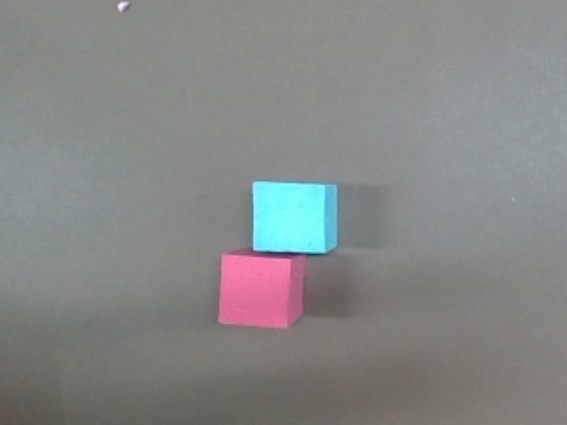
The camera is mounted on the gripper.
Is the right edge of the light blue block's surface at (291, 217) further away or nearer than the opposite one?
nearer
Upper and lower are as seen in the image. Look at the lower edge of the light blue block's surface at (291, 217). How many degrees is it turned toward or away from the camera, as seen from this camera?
away from the camera by 3°
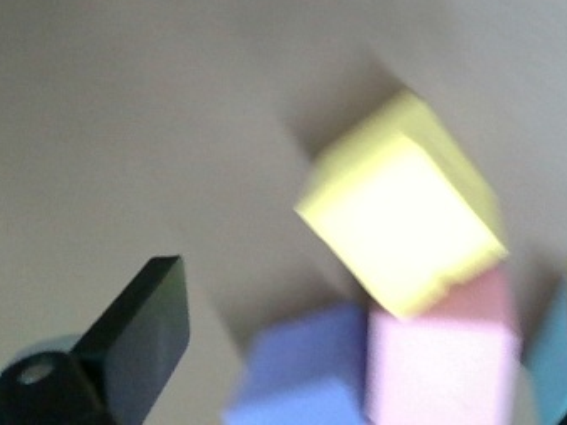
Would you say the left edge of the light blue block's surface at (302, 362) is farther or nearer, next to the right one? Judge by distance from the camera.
farther
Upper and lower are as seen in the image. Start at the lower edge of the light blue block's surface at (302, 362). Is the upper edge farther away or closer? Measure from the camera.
farther away
